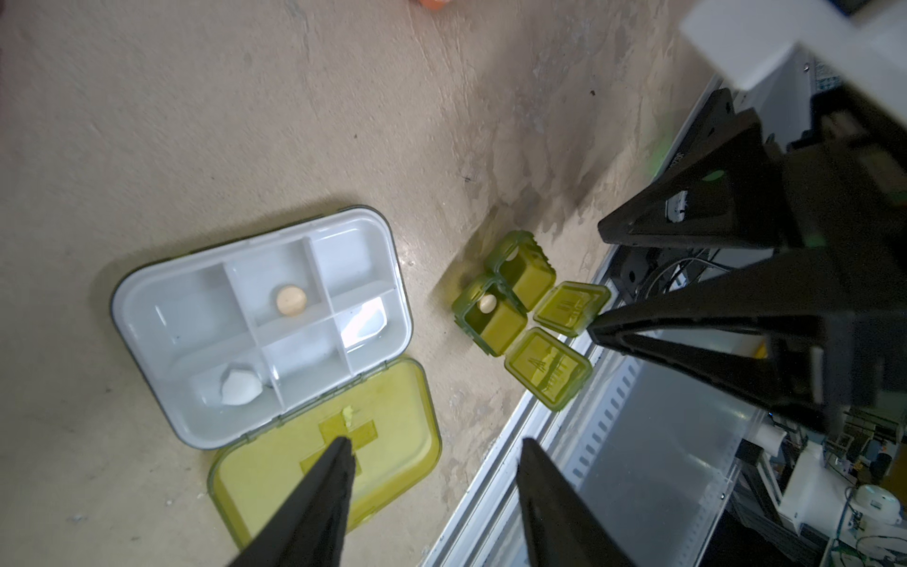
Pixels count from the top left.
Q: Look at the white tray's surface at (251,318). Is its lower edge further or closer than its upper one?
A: Further.
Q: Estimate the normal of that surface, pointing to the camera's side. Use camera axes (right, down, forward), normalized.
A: x=0.51, y=0.24, z=-0.83
